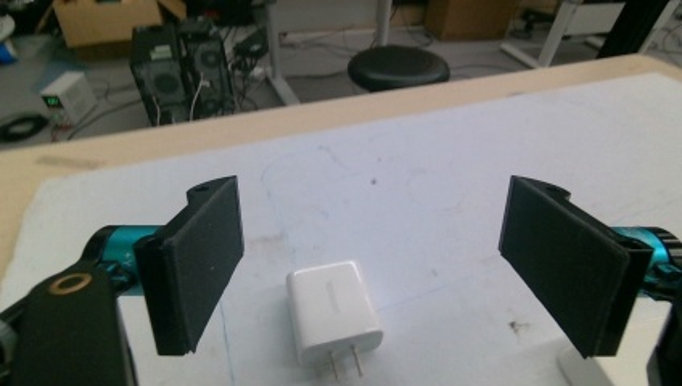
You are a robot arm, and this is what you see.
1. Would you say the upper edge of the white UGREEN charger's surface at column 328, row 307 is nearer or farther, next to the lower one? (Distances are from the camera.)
farther
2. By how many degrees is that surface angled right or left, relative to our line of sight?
right by 1 degree
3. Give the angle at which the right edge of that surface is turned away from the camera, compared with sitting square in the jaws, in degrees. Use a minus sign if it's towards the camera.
2
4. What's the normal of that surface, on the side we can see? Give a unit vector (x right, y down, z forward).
[0.04, -0.73, -0.68]
